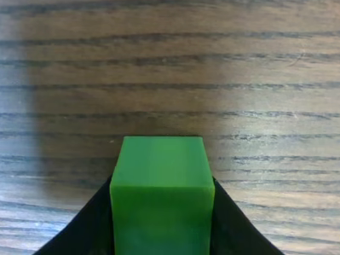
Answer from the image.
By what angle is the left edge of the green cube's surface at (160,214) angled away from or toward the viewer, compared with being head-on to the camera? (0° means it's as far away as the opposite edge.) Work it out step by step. Normal (right, down, forward): [0.03, 0.38, -0.93]
Result: 0 degrees
